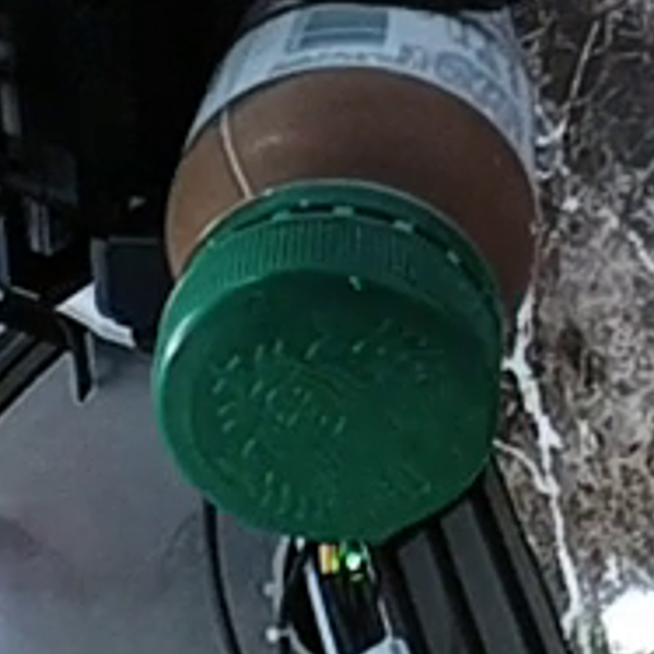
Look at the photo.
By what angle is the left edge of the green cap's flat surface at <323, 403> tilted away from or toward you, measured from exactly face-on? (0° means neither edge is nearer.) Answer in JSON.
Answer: {"direction": "away", "degrees": 5}
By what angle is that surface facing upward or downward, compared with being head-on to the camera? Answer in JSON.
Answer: {"direction": "down", "degrees": 32}
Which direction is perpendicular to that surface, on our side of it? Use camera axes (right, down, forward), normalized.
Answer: (-0.07, 0.47, -0.88)
